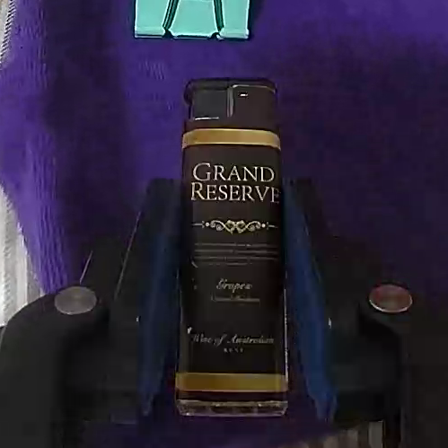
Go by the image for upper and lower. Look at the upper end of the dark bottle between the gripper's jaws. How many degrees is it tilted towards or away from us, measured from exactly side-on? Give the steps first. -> Ends: upper (235, 80); lower (229, 415)
Axis, lower to upper (right, down, forward): (0.02, -0.97, 0.25)
Result: away by 13 degrees
